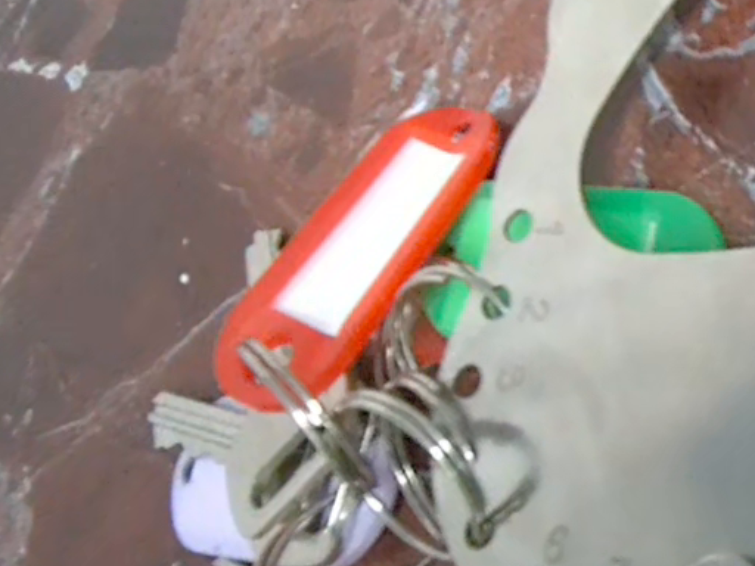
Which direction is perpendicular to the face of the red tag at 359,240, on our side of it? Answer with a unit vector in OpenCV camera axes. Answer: (-0.58, -0.46, -0.67)
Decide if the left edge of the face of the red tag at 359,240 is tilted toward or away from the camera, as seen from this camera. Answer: Away from the camera.
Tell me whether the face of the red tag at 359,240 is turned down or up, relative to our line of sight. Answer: Up.
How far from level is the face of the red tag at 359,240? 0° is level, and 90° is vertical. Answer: 16 deg.
